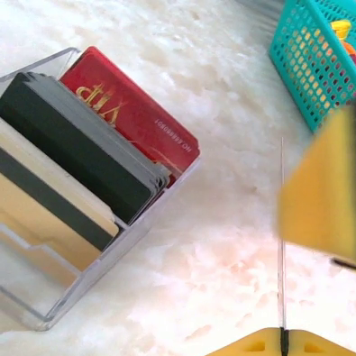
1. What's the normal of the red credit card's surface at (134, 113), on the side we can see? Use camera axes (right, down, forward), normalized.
[-0.11, -0.05, -0.99]
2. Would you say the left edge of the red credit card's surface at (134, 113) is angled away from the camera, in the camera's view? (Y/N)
Y
